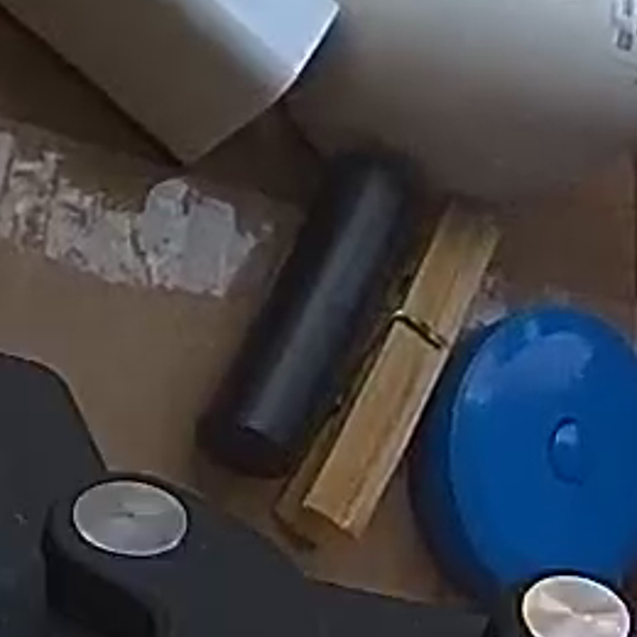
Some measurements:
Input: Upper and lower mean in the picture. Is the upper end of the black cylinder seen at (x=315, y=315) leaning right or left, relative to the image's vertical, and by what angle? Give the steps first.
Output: Ends: upper (x=387, y=156); lower (x=237, y=471)
Result: right by 25 deg
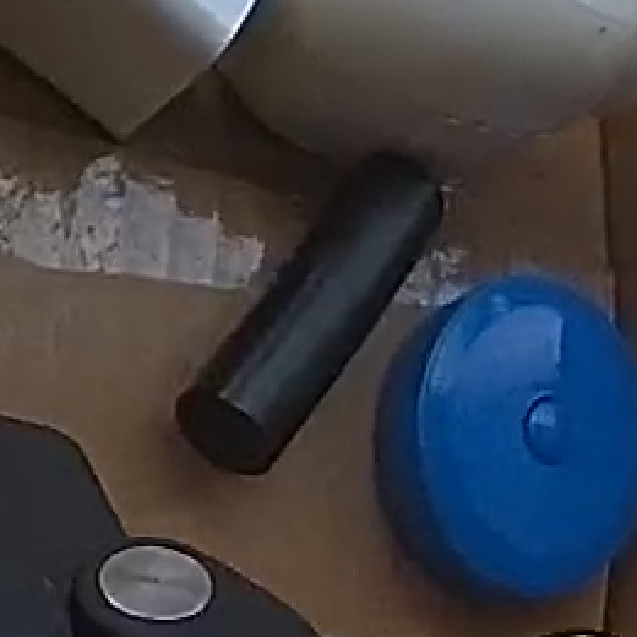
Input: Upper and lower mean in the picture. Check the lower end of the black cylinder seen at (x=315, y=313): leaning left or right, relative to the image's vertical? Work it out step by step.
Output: Ends: lower (x=207, y=459); upper (x=416, y=163)
Result: left
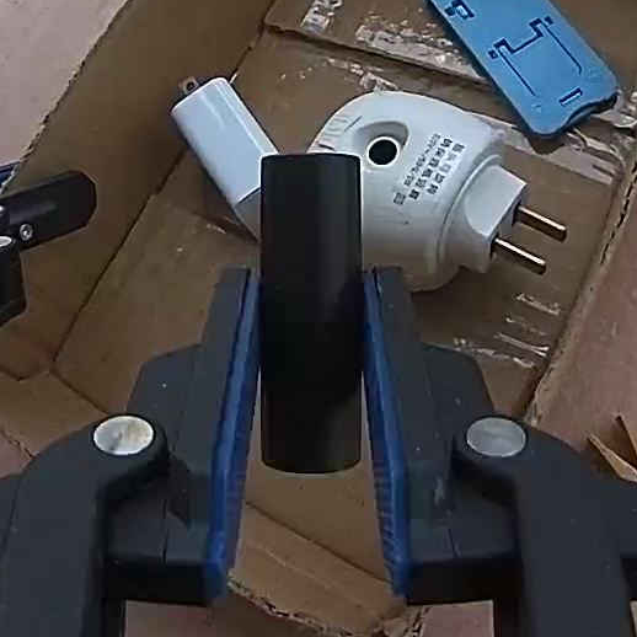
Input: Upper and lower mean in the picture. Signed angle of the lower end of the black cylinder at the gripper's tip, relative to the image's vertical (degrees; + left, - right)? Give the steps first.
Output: Ends: lower (x=316, y=473); upper (x=306, y=154)
Result: -2
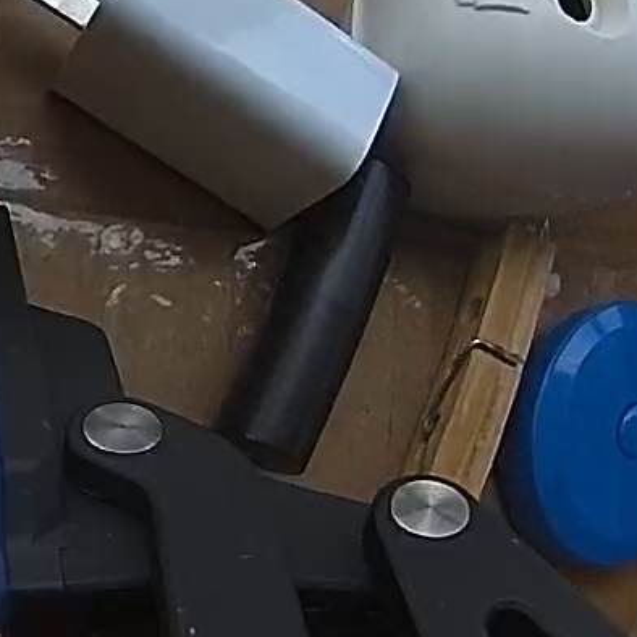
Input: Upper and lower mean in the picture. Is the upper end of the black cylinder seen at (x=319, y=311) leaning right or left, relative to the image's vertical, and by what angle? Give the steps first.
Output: Ends: upper (x=380, y=157); lower (x=249, y=462)
Result: right by 23 deg
